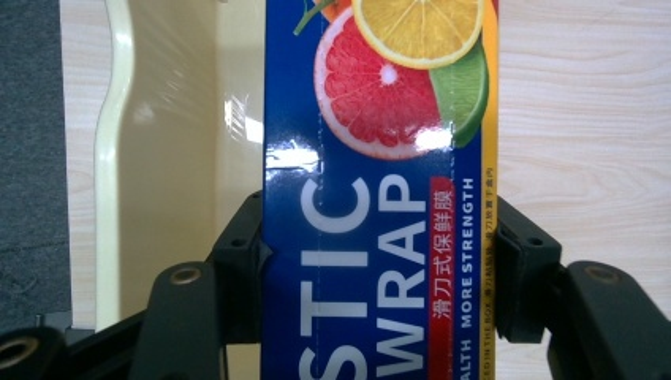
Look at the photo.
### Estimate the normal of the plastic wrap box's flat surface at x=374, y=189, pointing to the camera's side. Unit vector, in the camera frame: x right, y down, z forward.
x=0.02, y=-0.02, z=-1.00

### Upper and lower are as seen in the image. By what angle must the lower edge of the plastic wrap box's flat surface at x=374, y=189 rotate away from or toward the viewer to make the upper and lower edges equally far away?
Turn it 2 deg away from the viewer.

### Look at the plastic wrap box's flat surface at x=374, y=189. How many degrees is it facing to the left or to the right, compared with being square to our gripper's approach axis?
1 deg to the right.

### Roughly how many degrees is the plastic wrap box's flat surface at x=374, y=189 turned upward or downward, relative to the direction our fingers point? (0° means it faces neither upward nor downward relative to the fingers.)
19 deg upward.

